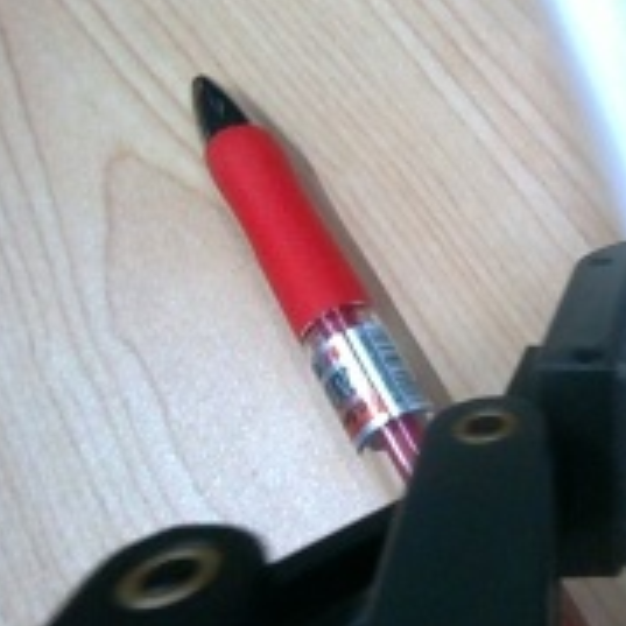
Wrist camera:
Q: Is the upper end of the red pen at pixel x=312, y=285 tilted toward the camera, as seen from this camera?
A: no
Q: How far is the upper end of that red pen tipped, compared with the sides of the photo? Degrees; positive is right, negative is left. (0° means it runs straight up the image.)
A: -29
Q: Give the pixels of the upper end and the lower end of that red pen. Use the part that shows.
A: x=198, y=78 and x=416, y=471
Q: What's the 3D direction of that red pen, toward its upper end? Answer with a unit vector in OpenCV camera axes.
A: (-0.38, -0.77, 0.52)
